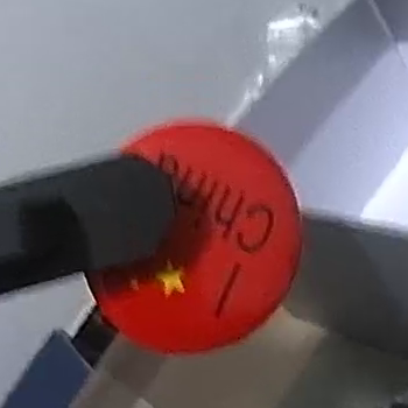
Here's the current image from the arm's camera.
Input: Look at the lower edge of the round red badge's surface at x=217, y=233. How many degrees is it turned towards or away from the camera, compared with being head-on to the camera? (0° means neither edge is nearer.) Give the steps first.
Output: Normal (right, down, forward): [0.07, 0.03, -1.00]
Result: Away by 4 degrees.
